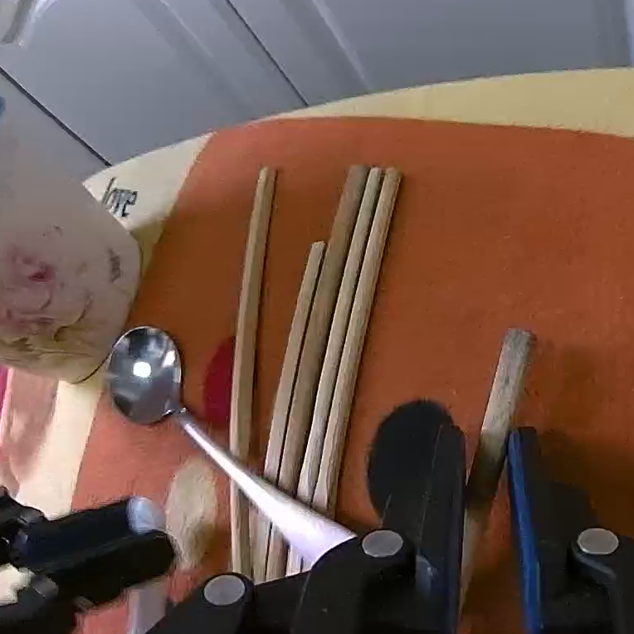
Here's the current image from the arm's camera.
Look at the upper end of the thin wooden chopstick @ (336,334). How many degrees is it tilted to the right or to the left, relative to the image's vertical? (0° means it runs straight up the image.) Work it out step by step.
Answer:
Ends: upper (377,168); lower (305,501)
Result: Right by 12 degrees.
